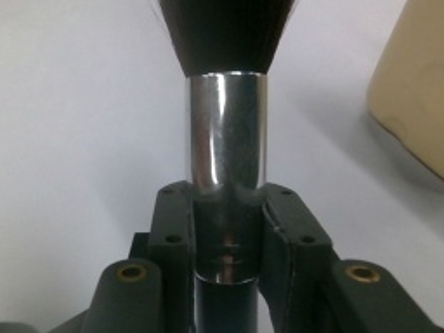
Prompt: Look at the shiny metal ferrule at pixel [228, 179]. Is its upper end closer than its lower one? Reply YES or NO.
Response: YES

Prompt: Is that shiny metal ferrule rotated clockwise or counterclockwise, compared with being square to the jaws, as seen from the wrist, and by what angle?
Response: Counterclockwise by 4 degrees

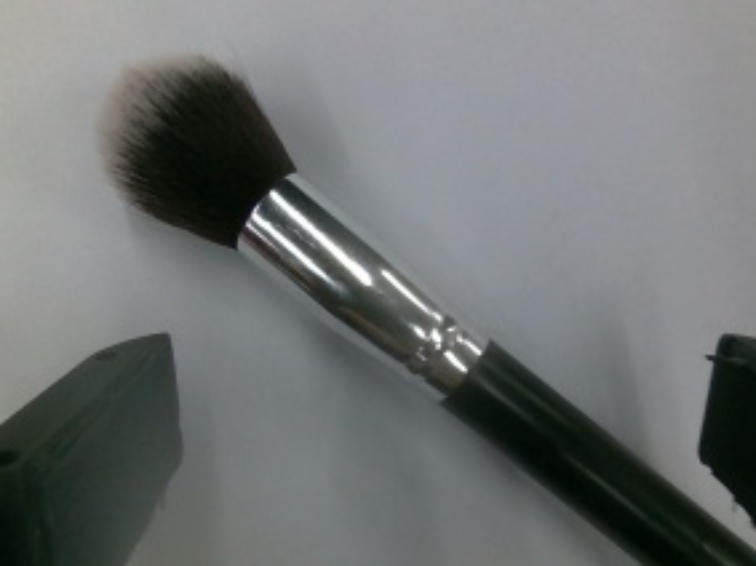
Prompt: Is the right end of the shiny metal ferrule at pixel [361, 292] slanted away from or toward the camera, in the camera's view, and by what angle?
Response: Toward by 1 degree

